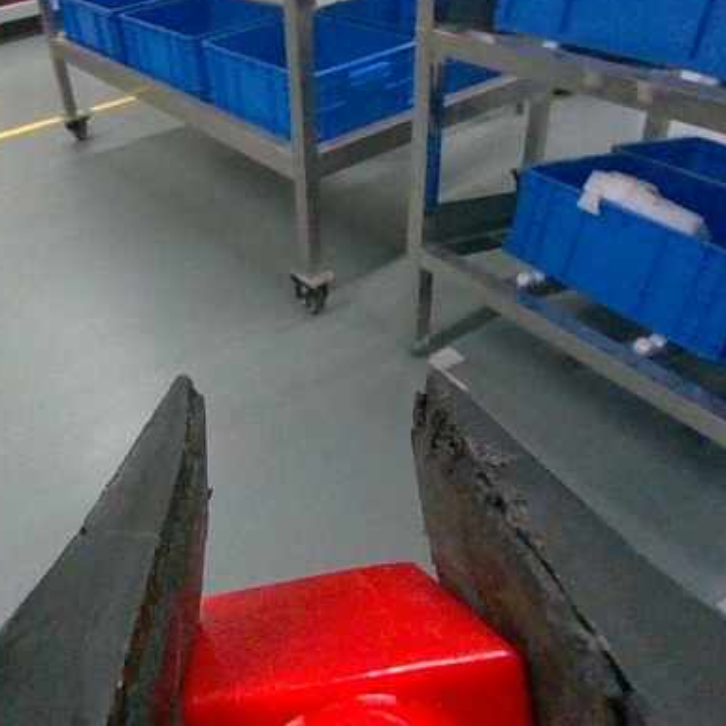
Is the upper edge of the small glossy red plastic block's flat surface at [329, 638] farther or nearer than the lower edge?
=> farther
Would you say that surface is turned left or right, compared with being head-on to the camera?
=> left
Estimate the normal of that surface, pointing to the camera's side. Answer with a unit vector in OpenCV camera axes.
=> [-0.15, -0.95, -0.26]
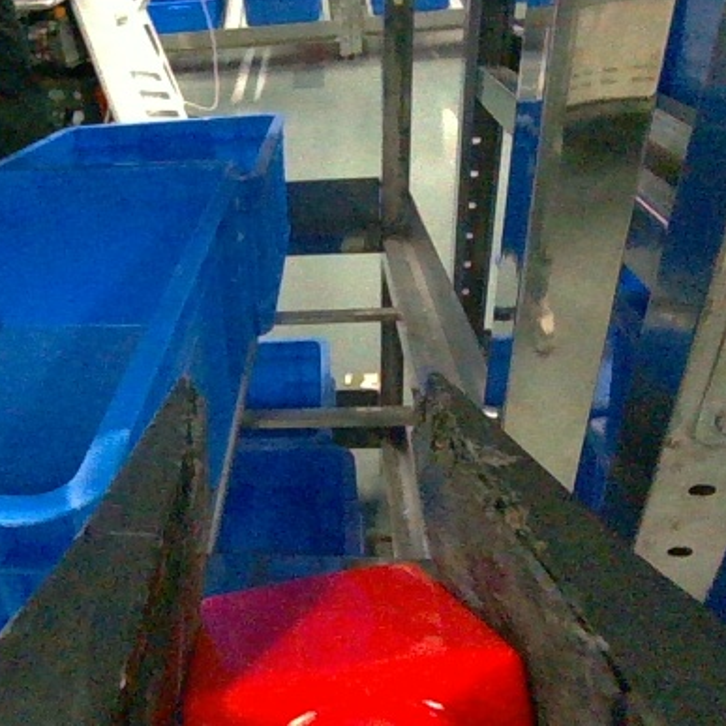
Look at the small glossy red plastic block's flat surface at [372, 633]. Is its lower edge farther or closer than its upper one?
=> closer
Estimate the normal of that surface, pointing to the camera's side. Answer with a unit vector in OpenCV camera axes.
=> [-0.05, -0.97, -0.22]
